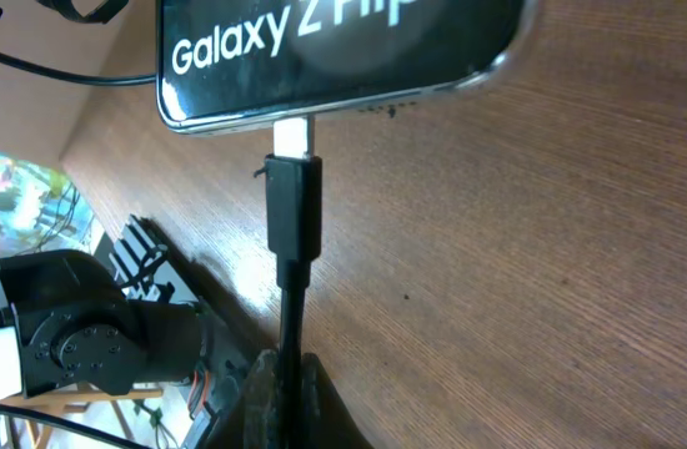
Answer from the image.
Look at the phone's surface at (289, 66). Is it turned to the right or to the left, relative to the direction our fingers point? To the left.
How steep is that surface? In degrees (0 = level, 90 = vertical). 16°.
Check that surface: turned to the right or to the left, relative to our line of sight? To the left.
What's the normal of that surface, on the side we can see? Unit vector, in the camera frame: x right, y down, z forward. x=-0.52, y=0.05, z=-0.85
